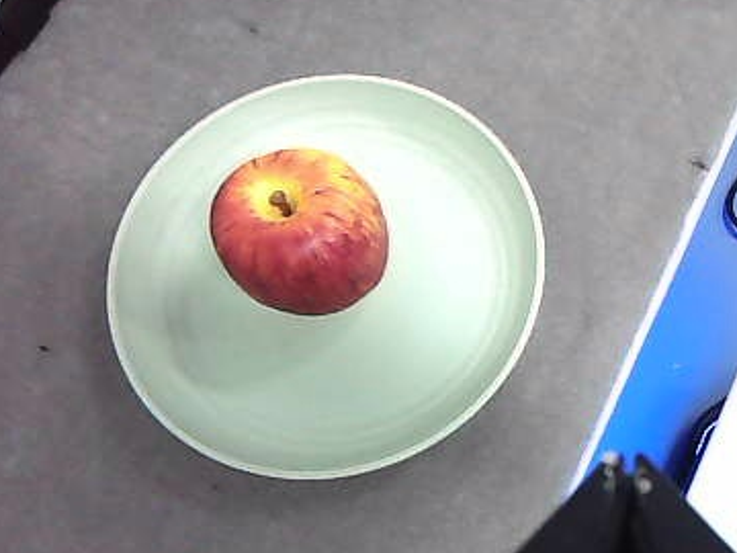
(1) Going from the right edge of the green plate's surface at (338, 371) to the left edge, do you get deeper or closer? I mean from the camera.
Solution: deeper
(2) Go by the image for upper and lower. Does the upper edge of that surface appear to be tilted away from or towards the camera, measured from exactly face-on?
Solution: away
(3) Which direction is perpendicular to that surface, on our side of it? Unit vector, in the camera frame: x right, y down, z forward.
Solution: (-0.22, -0.31, -0.93)
